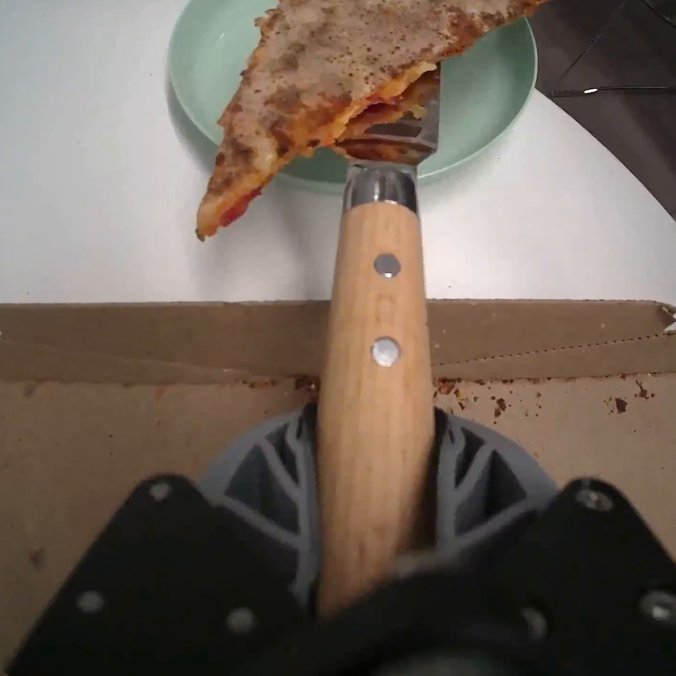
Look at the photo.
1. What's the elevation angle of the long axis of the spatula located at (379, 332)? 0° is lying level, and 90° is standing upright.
9°
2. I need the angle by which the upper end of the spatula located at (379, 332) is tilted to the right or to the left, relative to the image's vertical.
right by 4°
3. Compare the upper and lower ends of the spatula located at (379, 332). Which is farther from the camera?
upper
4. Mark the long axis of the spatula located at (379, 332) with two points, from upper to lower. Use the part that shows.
(396, 65) and (362, 618)
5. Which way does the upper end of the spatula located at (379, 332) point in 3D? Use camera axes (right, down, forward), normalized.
x=0.10, y=-0.91, z=0.41
